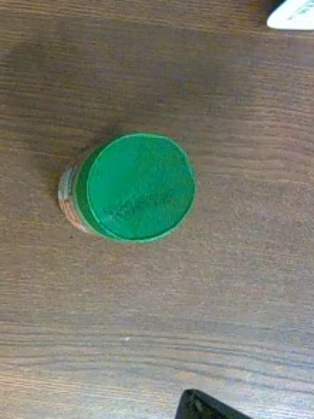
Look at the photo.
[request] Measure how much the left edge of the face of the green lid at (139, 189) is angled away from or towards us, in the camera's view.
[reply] Towards us by 20°
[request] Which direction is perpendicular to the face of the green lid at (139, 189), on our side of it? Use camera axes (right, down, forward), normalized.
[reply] x=0.38, y=0.03, z=-0.93
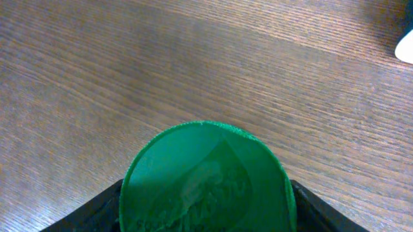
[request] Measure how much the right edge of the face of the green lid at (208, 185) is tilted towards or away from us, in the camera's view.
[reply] Towards us by 2°
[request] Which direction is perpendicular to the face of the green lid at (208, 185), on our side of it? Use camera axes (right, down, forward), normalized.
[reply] x=-0.04, y=-0.25, z=-0.97
